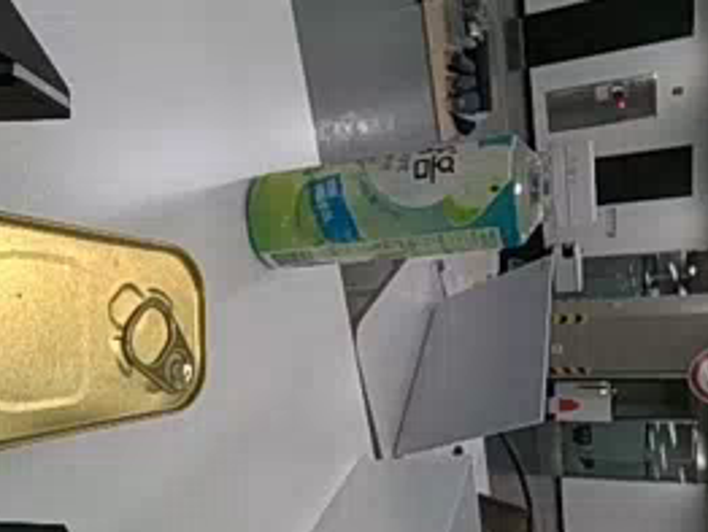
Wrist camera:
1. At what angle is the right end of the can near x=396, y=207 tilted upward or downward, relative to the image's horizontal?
8 deg up
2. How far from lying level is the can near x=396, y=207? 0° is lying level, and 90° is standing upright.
89 deg
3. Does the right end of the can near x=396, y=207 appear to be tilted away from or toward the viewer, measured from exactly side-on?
Toward
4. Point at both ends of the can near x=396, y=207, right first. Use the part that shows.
x=552, y=184 and x=249, y=229
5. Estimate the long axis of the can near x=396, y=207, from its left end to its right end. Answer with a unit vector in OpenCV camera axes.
x=0.93, y=-0.10, z=-0.35
